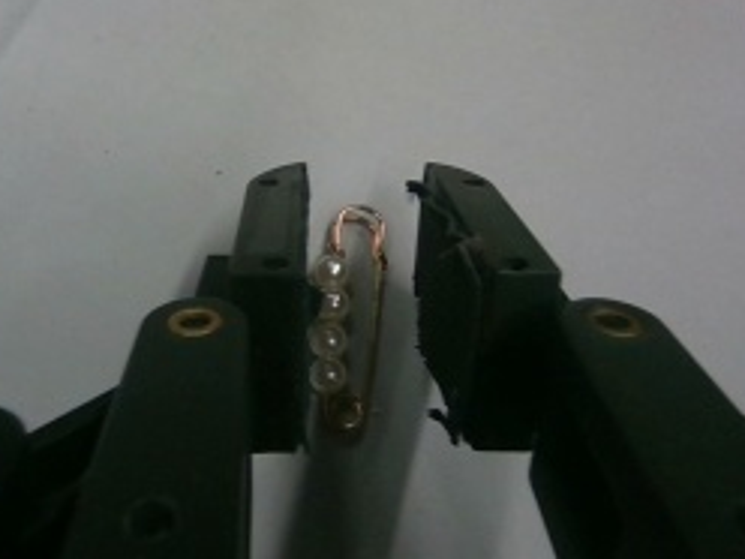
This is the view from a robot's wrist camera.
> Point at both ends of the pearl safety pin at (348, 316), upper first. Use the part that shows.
(358, 205) and (337, 432)
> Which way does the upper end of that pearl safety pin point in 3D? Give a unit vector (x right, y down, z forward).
(0.08, -0.92, 0.39)
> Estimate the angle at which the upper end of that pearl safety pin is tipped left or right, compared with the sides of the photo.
5 degrees right
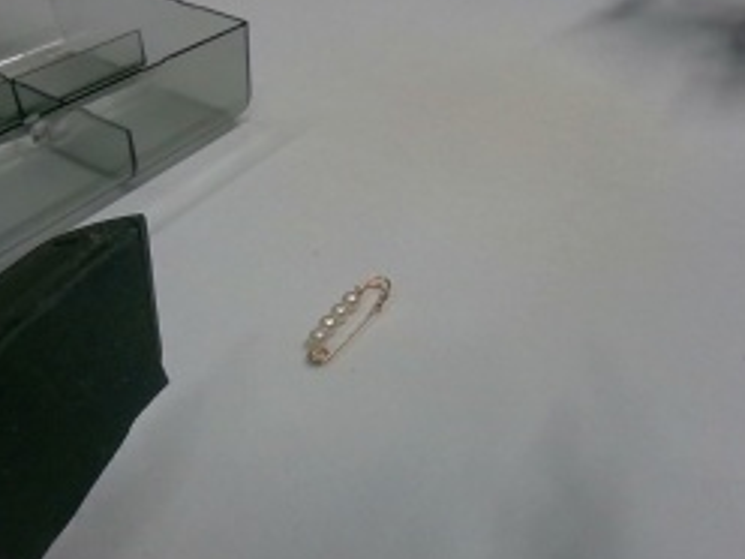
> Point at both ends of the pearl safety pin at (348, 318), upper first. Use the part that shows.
(387, 279) and (307, 359)
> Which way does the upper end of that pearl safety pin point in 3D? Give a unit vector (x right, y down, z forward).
(0.56, -0.55, 0.62)
